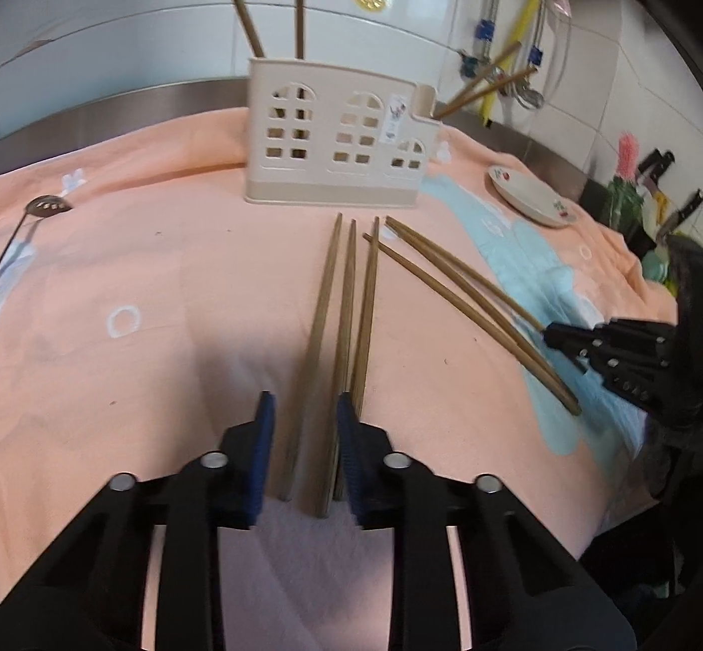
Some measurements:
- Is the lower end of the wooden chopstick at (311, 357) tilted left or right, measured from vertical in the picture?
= Left.
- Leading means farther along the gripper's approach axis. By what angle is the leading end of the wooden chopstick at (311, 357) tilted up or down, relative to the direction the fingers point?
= Up by 34°.
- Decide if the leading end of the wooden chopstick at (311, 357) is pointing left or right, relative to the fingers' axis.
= Right.
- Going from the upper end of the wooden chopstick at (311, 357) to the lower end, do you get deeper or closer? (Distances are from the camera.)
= Closer.
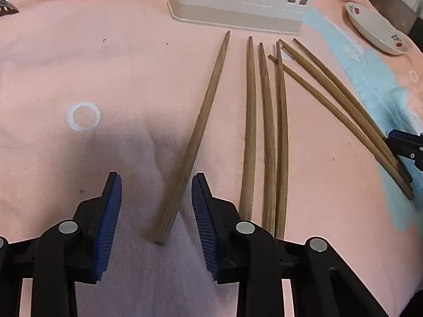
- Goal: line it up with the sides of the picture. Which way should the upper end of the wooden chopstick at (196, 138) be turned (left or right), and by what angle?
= Turn it left by 18°.
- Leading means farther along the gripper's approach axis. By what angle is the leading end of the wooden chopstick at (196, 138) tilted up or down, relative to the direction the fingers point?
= Up by 35°.
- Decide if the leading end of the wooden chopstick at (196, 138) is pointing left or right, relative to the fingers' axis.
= Right.
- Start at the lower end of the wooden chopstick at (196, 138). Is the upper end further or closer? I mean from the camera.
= Further.
